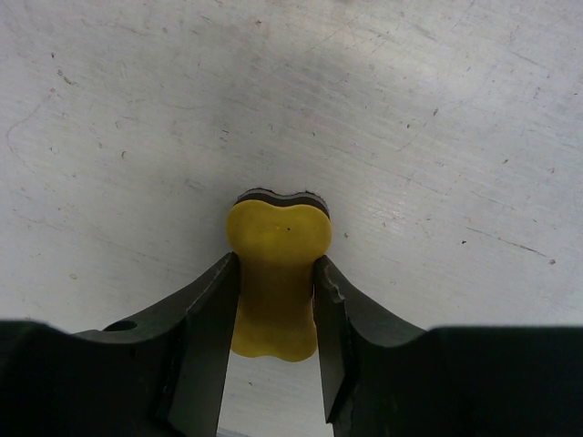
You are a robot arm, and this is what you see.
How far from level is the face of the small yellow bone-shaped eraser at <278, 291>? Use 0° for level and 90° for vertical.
3°

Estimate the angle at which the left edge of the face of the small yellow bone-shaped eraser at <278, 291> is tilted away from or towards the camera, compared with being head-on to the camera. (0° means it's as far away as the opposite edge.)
away from the camera by 6°

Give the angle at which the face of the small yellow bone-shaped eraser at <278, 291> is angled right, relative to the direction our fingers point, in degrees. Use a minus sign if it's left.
-3

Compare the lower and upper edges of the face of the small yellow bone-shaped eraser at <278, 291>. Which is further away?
the lower edge

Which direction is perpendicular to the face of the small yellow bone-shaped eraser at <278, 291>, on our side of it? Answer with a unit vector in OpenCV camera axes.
x=-0.05, y=0.30, z=-0.95

